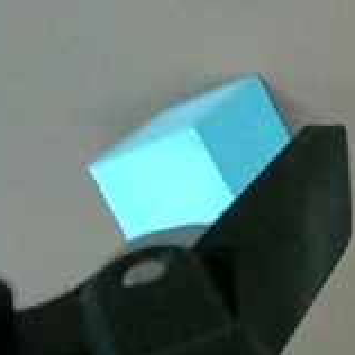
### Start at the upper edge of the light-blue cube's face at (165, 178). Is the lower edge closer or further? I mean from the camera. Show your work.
Normal (right, down, forward): x=-0.50, y=0.46, z=-0.74
Result: further

